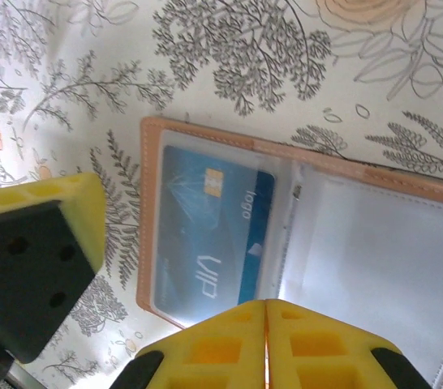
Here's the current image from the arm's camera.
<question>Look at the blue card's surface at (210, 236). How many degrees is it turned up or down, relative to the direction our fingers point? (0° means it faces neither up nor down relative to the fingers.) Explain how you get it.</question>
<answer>Normal (right, down, forward): x=-0.59, y=0.19, z=-0.79
Fingers: x=0.11, y=-0.42, z=0.90
Result: 13° up</answer>
